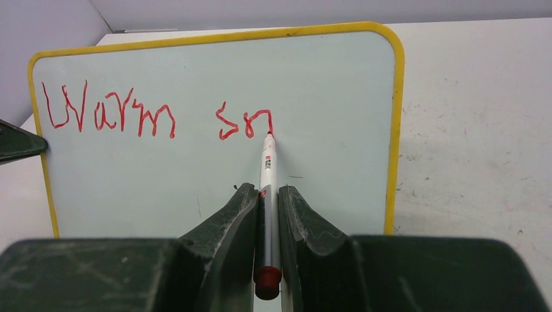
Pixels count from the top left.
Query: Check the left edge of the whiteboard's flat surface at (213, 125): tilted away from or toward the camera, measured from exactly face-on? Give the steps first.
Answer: Normal (right, down, forward): [-0.32, 0.19, -0.93]
Result: Away.
